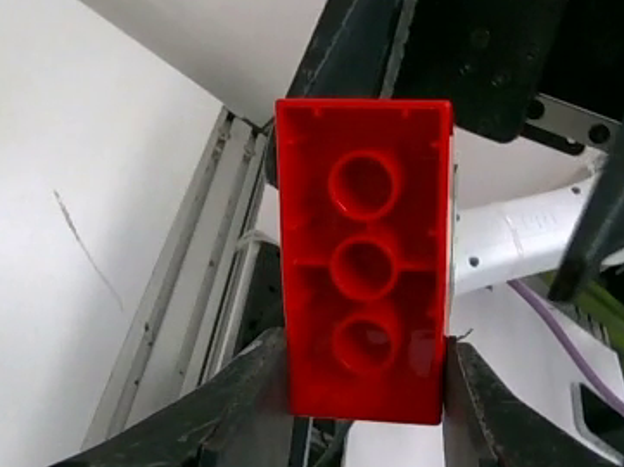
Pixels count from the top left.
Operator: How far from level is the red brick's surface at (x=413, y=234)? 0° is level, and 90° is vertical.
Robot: 71 degrees
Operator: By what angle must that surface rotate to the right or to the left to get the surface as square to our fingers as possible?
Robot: turn it to the right by 8 degrees
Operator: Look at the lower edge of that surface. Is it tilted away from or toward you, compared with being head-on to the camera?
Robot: away from me
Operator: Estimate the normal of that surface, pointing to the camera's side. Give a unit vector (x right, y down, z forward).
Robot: [-0.24, 0.19, -0.95]
